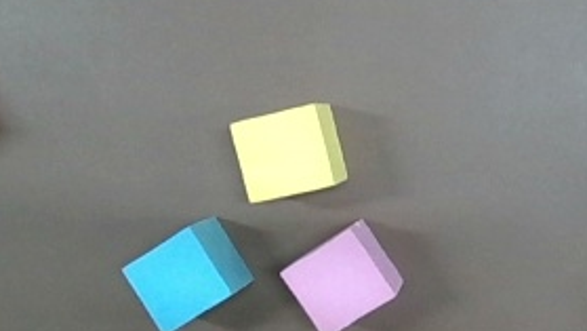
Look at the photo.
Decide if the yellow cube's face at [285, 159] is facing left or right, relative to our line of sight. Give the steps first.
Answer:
Normal (right, down, forward): x=-0.25, y=0.06, z=-0.97
Result: left
